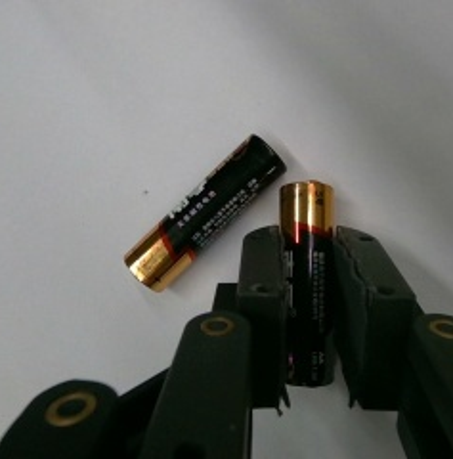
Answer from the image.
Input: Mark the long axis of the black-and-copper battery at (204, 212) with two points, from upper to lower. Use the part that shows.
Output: (268, 146) and (139, 280)
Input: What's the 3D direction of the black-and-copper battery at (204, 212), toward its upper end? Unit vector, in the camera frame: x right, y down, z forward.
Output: [0.69, -0.72, -0.06]
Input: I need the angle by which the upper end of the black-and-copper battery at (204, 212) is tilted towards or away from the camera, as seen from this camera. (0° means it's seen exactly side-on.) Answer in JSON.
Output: {"direction": "towards", "degrees": 4}
